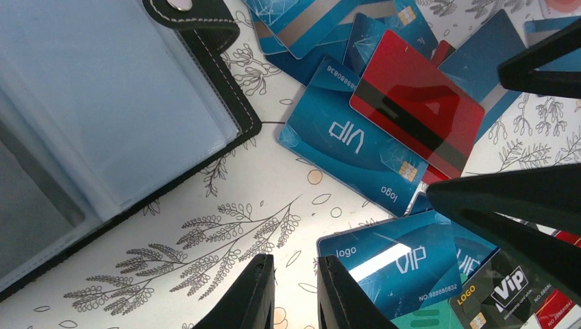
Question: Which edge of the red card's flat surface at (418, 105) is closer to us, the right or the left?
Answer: Left.

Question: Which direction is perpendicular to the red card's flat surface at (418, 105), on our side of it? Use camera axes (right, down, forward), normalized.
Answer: x=0.32, y=-0.05, z=-0.95

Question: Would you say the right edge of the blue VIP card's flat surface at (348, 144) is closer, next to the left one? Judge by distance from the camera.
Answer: No.

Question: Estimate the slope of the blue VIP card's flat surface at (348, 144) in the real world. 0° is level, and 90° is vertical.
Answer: 2 degrees.

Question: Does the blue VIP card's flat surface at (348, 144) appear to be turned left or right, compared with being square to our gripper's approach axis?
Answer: Right.

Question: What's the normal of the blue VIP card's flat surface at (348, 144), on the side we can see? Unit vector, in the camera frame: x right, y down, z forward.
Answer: x=0.28, y=0.01, z=-0.96

